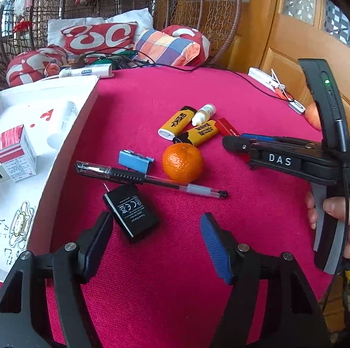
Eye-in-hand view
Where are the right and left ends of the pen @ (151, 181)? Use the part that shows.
(228, 195) and (75, 166)
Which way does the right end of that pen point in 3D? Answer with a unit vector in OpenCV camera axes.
[0.94, 0.19, 0.28]
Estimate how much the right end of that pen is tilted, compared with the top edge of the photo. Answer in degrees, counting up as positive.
-10
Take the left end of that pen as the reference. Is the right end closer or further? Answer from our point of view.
Further.
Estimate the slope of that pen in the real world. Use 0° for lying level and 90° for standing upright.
10 degrees.
